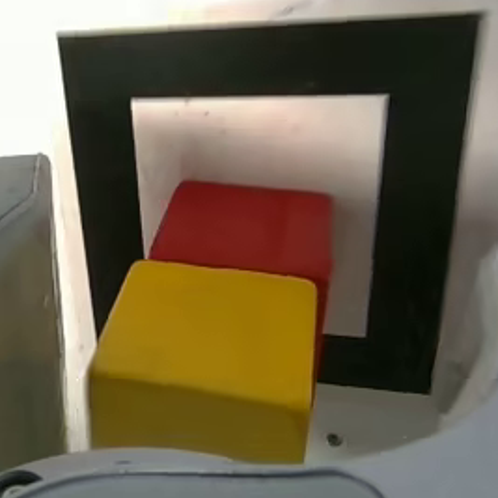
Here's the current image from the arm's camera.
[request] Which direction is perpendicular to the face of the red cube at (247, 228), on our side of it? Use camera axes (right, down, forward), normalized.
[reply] x=0.08, y=-0.84, z=-0.53
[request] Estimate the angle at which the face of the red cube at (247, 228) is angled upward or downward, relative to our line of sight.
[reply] 59° upward
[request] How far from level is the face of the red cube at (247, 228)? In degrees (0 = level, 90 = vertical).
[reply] 88°
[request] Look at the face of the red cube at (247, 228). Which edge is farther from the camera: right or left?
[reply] the right edge
